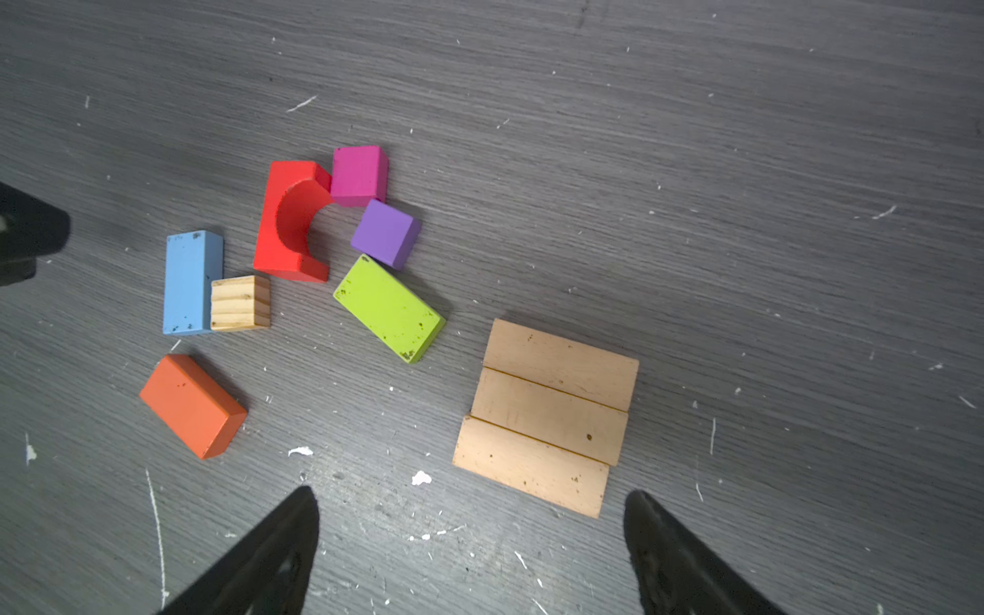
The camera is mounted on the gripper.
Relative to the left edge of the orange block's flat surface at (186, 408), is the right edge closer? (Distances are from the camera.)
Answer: yes
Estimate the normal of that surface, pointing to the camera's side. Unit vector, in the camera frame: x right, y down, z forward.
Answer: (-0.12, -0.13, -0.98)
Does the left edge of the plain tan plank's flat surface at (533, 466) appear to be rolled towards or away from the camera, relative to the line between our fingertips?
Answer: away from the camera
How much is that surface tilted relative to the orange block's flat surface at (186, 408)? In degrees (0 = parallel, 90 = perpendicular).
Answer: 1°
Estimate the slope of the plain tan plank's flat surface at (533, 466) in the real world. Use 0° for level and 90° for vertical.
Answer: 0°
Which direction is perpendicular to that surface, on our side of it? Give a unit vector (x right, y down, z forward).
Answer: (-0.10, -0.14, -0.98)
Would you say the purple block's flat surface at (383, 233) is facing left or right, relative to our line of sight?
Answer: left
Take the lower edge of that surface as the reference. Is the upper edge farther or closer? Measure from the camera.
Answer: farther
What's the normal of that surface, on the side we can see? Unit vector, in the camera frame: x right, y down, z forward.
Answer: (-0.11, -0.13, -0.99)
